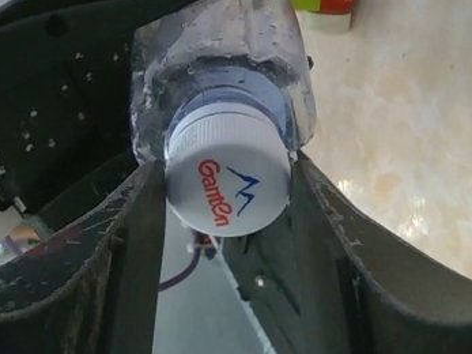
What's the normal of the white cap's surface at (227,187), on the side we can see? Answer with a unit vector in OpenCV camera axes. (0.02, 0.57, -0.82)
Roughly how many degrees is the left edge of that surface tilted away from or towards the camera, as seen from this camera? 1° towards.
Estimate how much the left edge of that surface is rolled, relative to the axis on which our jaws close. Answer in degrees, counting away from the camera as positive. -2
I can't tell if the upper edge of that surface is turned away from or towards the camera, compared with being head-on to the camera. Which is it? Towards.
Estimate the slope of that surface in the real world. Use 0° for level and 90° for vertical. 69°.
